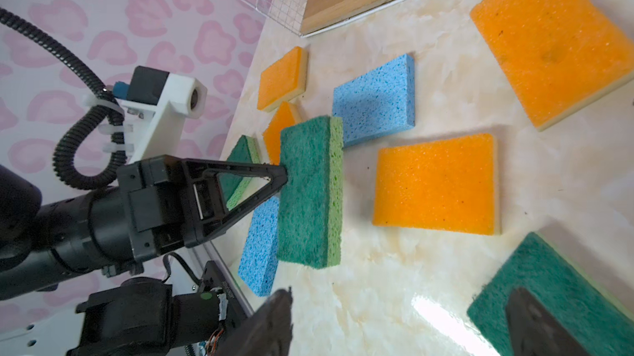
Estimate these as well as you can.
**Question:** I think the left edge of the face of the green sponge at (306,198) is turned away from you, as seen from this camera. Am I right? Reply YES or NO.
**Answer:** YES

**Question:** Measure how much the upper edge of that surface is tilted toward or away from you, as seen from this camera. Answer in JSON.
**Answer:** {"direction": "none", "degrees": 0}

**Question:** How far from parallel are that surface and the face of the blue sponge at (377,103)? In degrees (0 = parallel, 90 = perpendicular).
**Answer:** 7°.

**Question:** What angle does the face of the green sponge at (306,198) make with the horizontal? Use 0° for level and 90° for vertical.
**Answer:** 7°.

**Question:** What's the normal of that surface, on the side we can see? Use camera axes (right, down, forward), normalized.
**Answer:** x=-0.81, y=-0.04, z=-0.59

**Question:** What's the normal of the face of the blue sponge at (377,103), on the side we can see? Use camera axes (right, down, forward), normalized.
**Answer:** x=-0.81, y=-0.16, z=-0.56

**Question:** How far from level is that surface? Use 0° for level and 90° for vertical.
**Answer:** 0°.

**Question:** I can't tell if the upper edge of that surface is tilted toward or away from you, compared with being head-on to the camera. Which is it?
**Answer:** Away.

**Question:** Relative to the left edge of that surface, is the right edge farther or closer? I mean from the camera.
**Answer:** Closer.

